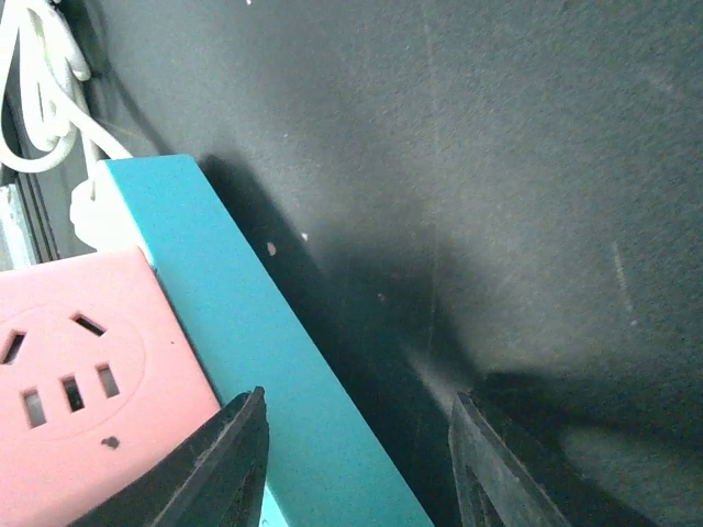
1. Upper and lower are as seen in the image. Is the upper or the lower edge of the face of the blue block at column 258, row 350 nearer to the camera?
lower
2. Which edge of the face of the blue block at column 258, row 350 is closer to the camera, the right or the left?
left
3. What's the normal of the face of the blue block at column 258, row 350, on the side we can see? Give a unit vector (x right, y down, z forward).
(0.34, -0.67, -0.66)
